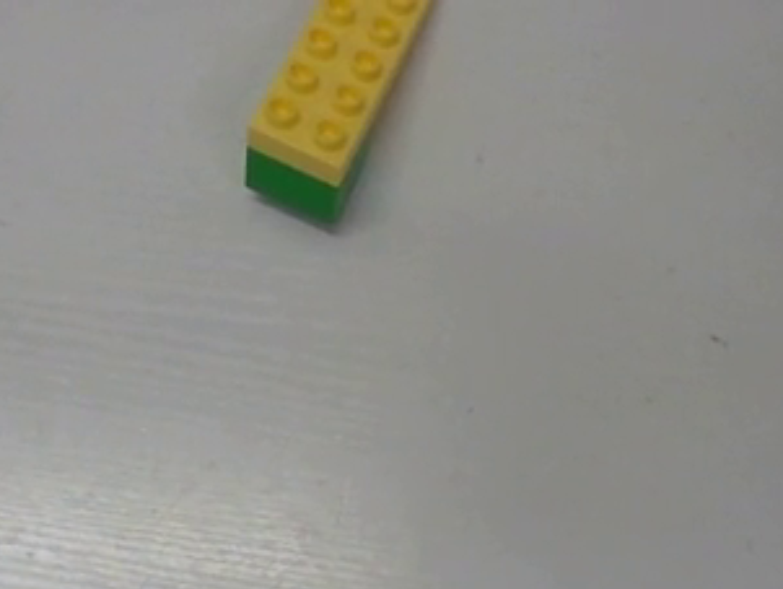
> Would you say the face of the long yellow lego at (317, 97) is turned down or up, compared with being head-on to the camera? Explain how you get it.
Normal (right, down, forward): (0.18, -0.52, -0.84)
Result: Up.
